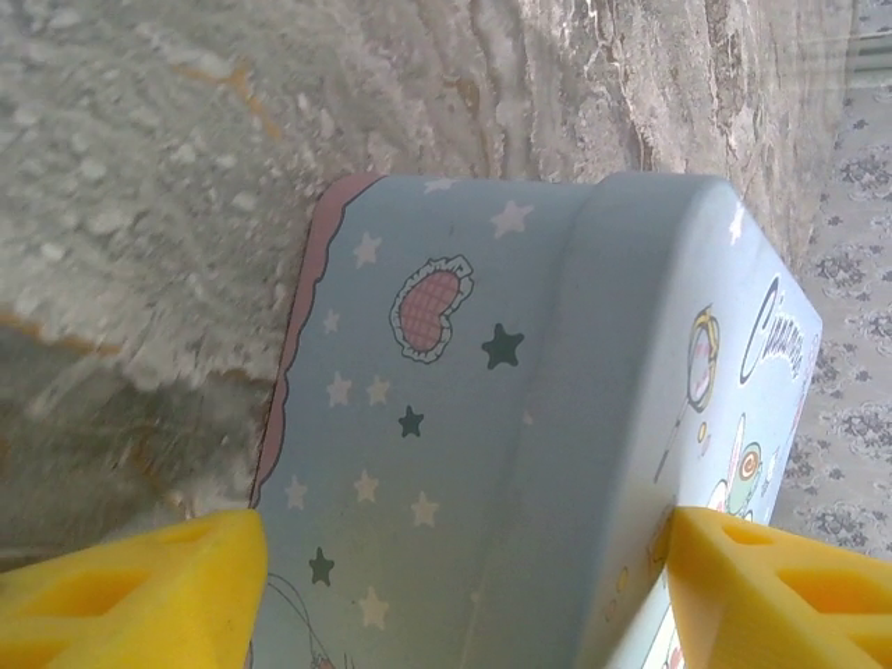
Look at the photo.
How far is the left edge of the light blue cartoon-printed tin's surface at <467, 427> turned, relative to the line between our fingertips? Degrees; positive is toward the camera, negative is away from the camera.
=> -34
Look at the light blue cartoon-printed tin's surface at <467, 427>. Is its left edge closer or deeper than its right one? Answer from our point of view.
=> Deeper
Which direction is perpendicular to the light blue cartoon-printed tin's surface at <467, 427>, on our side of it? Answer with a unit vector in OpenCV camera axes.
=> x=-0.58, y=-0.12, z=-0.81
